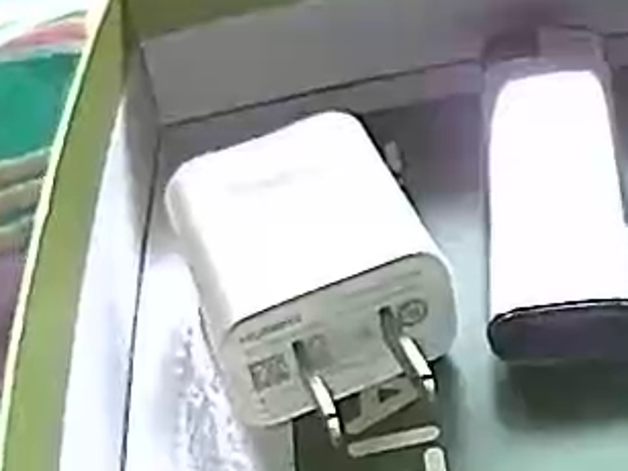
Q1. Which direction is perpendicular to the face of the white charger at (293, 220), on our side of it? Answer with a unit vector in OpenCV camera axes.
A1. [-0.18, -0.78, -0.60]

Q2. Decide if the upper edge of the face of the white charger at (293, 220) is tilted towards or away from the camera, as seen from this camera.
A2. Away.

